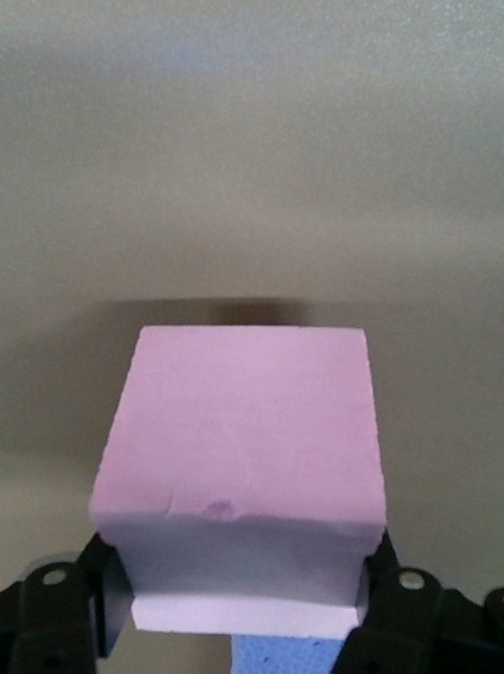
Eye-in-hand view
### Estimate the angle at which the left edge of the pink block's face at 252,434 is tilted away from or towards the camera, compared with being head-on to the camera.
away by 2°

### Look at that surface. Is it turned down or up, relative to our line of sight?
up

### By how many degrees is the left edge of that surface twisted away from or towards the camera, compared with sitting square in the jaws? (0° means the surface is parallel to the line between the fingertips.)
towards by 2°

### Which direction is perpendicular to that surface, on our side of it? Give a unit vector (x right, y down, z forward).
[-0.03, -0.68, -0.74]

